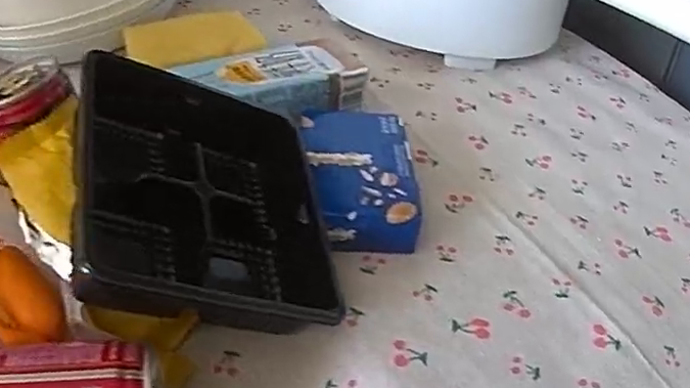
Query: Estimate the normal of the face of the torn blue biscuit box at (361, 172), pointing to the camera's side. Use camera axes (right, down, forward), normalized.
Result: [0.09, -0.77, -0.63]
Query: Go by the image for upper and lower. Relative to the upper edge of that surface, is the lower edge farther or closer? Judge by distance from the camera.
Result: Closer.
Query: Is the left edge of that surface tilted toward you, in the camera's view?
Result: Yes.
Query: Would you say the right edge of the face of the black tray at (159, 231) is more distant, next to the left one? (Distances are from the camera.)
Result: Yes.
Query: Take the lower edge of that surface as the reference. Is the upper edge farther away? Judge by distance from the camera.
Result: Yes.
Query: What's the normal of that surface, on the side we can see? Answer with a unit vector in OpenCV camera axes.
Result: [0.63, -0.51, -0.59]
